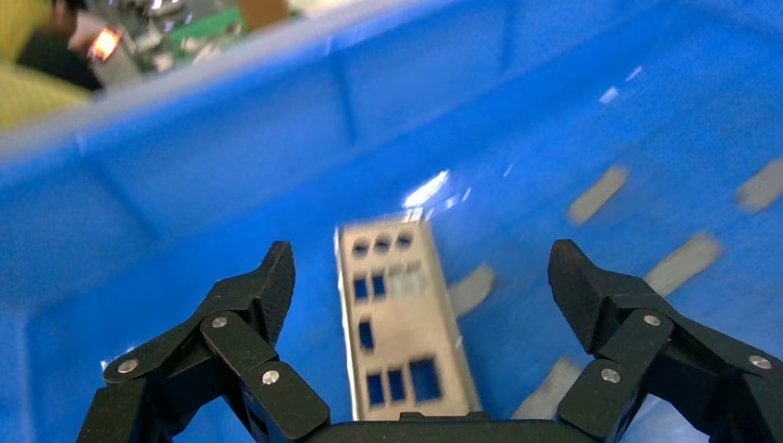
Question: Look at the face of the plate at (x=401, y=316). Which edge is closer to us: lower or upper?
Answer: Lower

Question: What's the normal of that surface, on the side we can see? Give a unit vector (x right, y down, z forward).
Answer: [-0.10, -0.60, -0.80]

